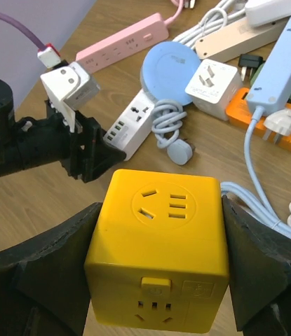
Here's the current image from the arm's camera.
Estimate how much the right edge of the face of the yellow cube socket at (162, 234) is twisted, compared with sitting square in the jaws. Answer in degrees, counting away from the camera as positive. 5
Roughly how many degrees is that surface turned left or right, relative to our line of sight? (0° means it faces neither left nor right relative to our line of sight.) Right by 4°
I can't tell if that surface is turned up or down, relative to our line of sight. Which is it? Up
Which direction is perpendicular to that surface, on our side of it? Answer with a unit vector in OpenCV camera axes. (0.01, -0.74, -0.67)
